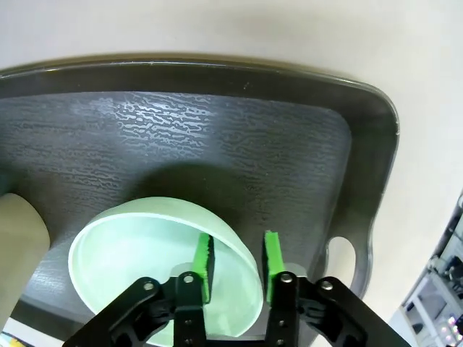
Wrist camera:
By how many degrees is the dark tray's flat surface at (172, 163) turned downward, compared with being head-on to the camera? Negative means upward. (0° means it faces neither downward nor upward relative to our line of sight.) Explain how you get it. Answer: Normal (right, down, forward): x=0.00, y=0.40, z=-0.92
Result: 22
